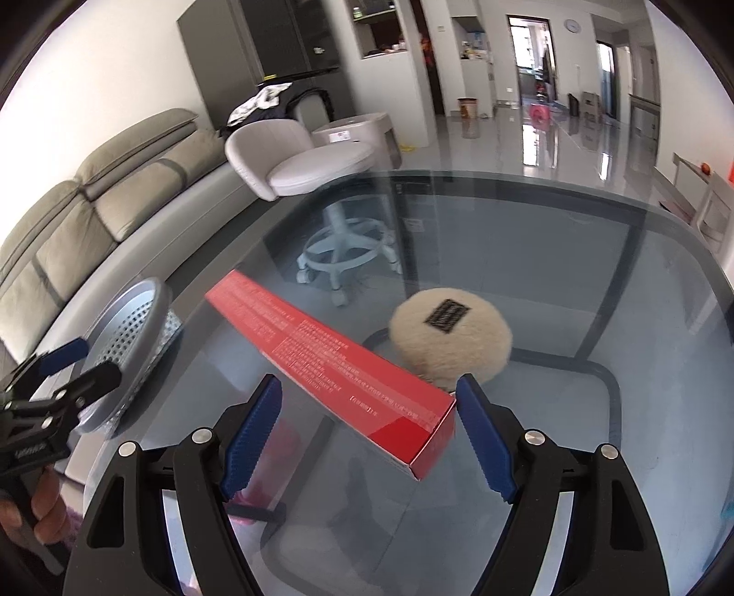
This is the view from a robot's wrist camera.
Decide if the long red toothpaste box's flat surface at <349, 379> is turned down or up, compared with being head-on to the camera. Up
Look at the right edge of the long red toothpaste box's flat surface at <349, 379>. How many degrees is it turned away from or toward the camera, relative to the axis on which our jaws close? Toward by 13 degrees
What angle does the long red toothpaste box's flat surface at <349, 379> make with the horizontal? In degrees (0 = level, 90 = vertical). 1 degree
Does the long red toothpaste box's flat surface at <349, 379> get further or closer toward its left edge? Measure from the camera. Further
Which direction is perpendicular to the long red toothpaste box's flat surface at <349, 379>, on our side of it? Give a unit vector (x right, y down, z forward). (-0.23, -0.73, -0.65)
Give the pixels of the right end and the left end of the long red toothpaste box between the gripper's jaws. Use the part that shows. <446, 446> and <220, 277>
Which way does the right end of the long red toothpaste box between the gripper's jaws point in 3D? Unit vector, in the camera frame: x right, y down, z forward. (0.71, 0.33, -0.62)
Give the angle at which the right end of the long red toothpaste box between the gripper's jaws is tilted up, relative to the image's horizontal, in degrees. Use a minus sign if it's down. -37
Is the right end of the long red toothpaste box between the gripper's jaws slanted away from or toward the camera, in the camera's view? Toward
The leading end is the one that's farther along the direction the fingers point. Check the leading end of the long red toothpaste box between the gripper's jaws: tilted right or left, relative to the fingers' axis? Left
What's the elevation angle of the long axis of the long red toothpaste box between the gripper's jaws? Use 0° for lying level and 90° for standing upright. 1 degree
